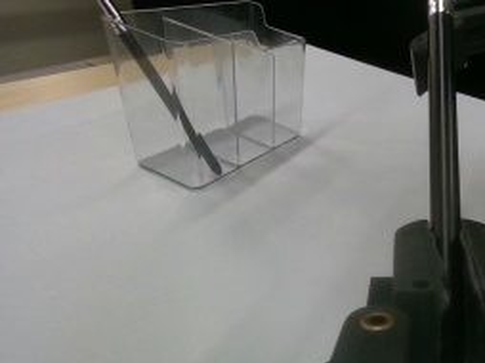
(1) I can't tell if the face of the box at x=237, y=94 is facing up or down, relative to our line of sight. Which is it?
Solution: down
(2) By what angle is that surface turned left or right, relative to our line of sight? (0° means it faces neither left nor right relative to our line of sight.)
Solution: 49 degrees right
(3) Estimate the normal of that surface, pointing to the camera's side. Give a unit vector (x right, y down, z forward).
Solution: x=0.74, y=0.35, z=-0.58
